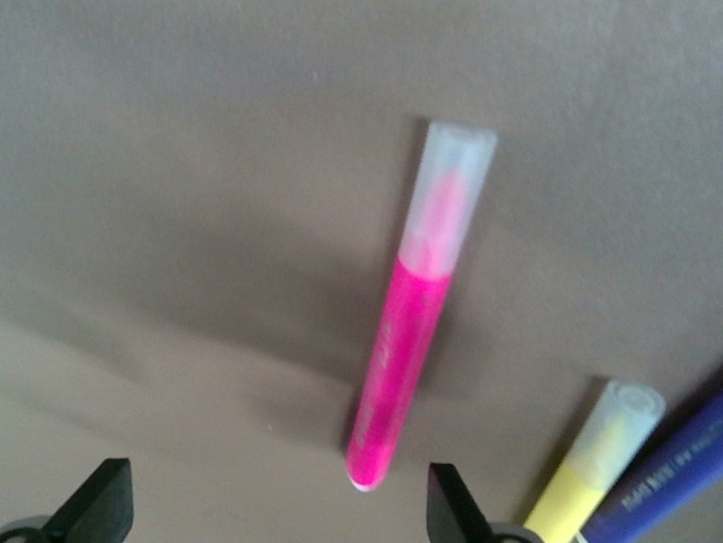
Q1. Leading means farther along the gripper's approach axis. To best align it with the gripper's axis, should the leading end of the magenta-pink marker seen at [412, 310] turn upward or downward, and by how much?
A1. turn it 59 deg up

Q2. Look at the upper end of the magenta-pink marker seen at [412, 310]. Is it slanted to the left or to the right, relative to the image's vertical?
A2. right

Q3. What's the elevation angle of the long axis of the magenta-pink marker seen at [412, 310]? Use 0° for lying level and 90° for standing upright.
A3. 1 deg

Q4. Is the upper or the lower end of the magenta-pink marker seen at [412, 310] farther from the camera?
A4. lower

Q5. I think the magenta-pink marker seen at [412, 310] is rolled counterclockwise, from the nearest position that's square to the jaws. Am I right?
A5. no

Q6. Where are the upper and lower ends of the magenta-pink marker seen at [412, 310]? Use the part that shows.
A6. [469, 126] and [356, 488]

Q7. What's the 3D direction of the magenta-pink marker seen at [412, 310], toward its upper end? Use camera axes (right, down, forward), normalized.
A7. [0.18, -0.83, -0.52]

